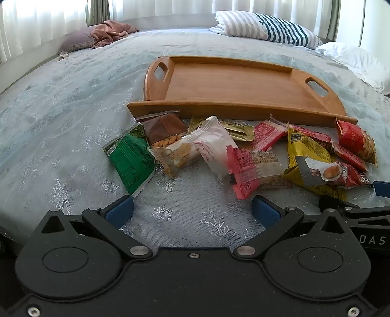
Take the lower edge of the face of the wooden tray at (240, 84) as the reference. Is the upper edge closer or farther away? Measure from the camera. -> Farther away
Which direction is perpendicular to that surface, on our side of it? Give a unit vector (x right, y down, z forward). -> x=0.02, y=-0.69, z=-0.73
